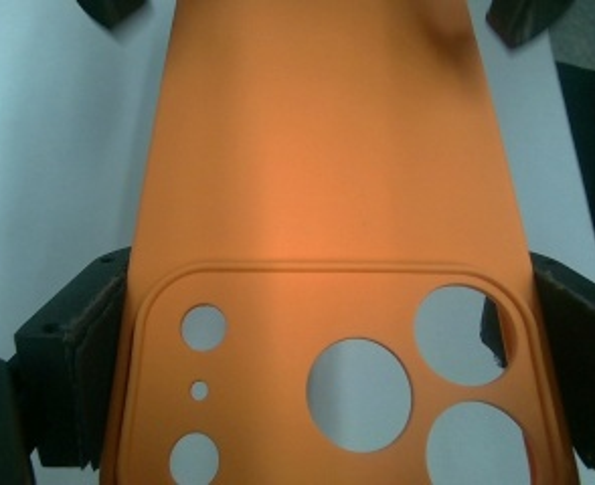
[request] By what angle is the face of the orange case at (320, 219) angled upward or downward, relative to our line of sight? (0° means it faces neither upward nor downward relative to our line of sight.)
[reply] up by 26 deg
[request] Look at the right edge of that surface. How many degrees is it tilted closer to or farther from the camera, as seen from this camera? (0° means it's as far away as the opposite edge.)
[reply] farther by 5 deg
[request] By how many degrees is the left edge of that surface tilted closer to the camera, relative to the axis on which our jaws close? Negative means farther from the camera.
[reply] 0
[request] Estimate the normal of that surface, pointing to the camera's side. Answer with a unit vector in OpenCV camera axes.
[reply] x=0.04, y=-0.39, z=-0.92
